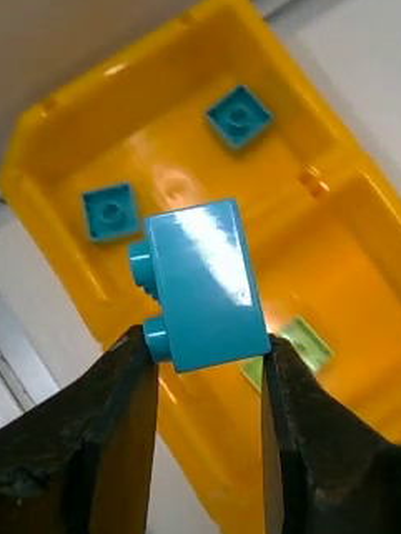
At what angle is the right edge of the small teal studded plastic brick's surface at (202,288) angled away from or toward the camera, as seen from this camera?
3 deg toward
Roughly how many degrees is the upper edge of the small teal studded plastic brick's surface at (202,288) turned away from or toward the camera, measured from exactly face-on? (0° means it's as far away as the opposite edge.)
5 deg away
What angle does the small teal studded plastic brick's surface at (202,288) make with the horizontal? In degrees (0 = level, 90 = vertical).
5 deg
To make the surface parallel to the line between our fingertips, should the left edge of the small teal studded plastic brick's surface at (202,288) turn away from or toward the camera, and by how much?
0 deg
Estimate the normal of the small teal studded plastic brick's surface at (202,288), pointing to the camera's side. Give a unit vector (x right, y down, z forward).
[-0.06, -0.11, -0.99]
